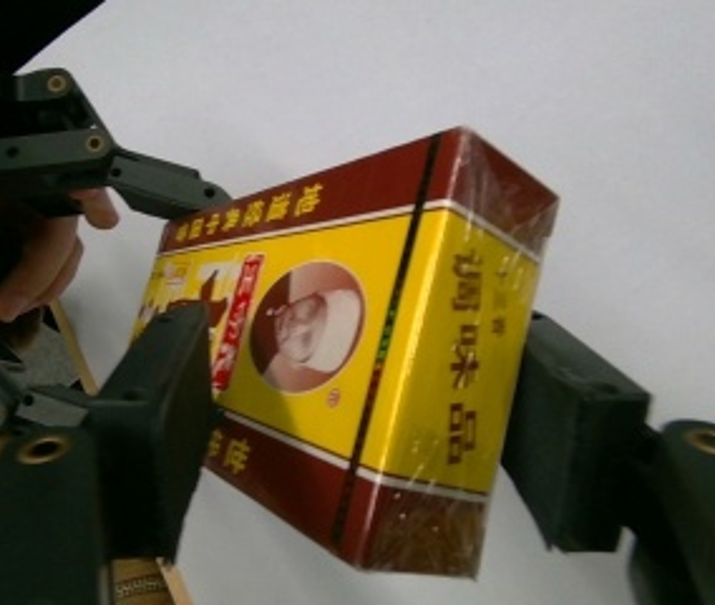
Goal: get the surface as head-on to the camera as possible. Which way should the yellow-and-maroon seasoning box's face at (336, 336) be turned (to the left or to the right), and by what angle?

turn it right by 50°

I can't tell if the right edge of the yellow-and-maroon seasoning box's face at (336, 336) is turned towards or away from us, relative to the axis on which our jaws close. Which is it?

towards

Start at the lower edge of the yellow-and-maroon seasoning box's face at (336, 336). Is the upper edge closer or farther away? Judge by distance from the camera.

farther away

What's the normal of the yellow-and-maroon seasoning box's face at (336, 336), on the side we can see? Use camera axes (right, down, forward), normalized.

[-0.72, -0.28, -0.63]

